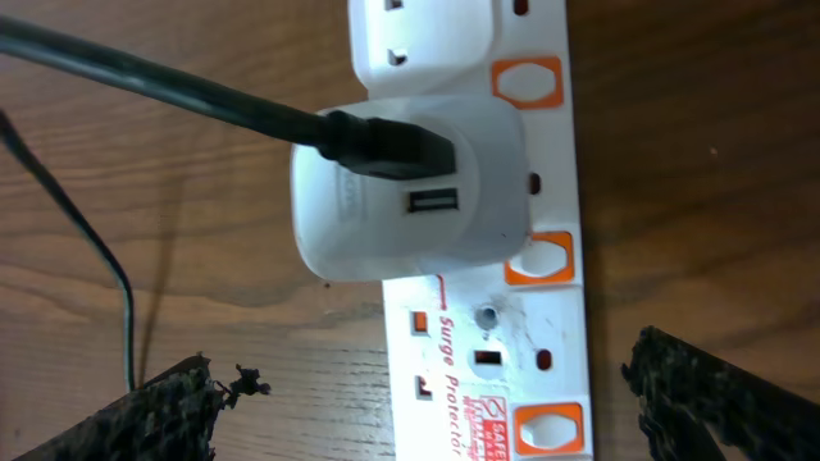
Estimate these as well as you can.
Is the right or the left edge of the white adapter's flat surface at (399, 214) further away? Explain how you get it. Normal (right, down, forward): x=-0.36, y=0.08, z=-0.93
Result: Left.
